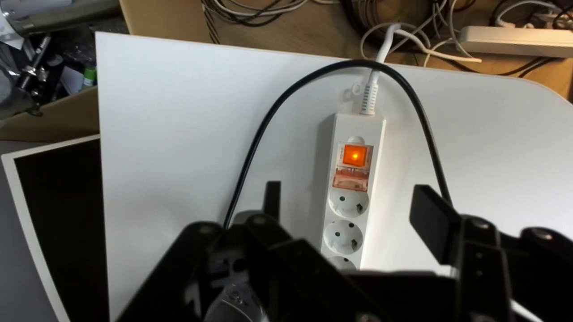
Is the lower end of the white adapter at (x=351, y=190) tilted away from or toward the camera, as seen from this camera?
away from the camera
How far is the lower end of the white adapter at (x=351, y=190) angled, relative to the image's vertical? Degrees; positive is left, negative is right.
8
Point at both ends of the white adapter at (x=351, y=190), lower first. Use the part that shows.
(x=340, y=269) and (x=361, y=114)
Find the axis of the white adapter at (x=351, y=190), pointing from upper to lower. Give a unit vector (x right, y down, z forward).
(-0.05, 0.93, 0.35)
